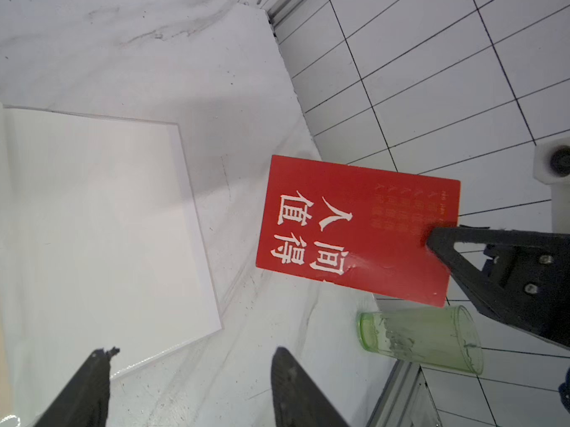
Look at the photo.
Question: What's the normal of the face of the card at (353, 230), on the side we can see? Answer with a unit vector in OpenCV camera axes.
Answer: (0.20, -0.08, -0.98)

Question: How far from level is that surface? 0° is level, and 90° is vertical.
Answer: 44 degrees

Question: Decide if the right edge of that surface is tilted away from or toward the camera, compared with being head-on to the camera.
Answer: away

